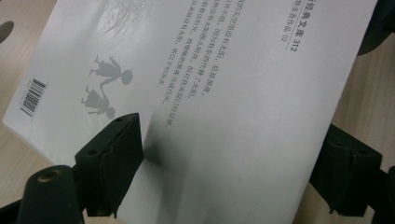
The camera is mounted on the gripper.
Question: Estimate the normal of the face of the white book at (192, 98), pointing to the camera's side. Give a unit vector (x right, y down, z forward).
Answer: [-0.39, -0.16, -0.91]

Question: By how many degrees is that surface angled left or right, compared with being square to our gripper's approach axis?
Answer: 25° left

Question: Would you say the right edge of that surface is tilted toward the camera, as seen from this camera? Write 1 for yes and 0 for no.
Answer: 1

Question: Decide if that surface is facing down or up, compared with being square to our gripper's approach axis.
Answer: up

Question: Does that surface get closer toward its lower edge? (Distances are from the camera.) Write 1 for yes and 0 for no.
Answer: 1

